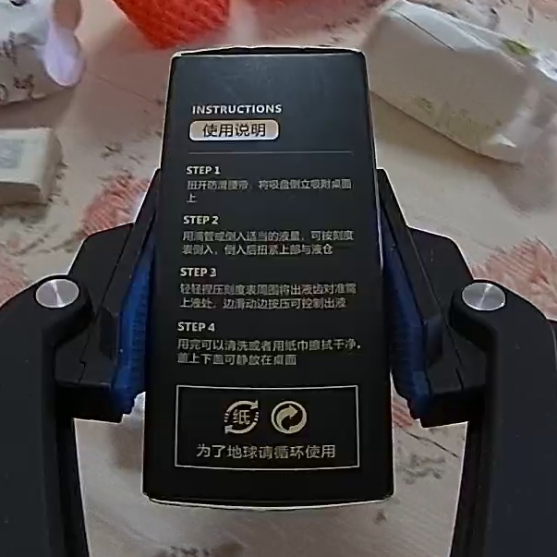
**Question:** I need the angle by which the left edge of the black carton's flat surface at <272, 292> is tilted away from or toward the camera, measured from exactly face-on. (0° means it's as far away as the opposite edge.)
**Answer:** Away from the camera by 3°

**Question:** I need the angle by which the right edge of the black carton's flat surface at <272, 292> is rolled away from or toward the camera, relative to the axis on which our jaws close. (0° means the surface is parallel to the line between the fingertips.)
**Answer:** Toward the camera by 4°

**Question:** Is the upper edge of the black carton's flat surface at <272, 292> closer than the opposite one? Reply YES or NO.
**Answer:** NO

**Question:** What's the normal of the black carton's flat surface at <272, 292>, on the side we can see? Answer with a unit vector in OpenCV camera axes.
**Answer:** [-0.05, -0.24, -0.97]

